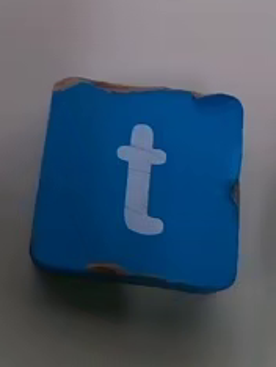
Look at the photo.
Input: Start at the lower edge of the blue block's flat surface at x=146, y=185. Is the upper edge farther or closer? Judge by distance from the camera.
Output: farther
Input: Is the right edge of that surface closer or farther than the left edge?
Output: farther
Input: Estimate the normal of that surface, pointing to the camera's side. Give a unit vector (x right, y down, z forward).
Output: x=0.19, y=-0.26, z=-0.95
